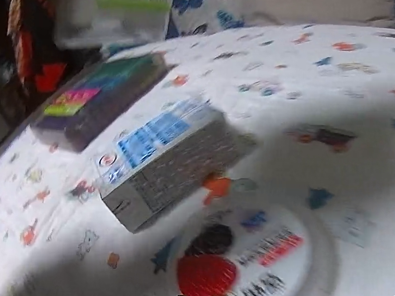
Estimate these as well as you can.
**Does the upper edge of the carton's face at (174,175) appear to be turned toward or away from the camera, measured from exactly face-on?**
Toward

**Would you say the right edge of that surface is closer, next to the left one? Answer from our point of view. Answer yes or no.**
No

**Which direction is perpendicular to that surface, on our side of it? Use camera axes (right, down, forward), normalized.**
x=0.43, y=0.35, z=-0.83

